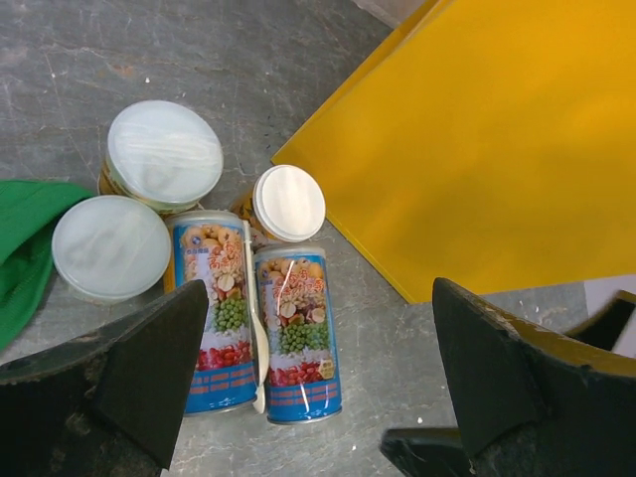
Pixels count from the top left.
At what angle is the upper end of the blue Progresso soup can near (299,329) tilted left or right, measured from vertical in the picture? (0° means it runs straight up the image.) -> left by 3°
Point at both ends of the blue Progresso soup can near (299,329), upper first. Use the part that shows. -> (295,244) and (305,422)
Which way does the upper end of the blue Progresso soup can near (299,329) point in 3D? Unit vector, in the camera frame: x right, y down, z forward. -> [-0.07, -0.97, 0.22]
